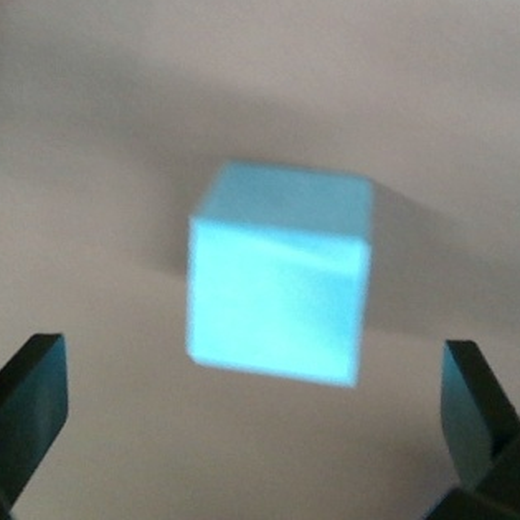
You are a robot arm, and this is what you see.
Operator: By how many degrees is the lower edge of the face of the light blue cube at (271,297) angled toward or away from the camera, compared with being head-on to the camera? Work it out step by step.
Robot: Normal (right, down, forward): [-0.18, 0.47, -0.86]
Result: 32° away from the camera.
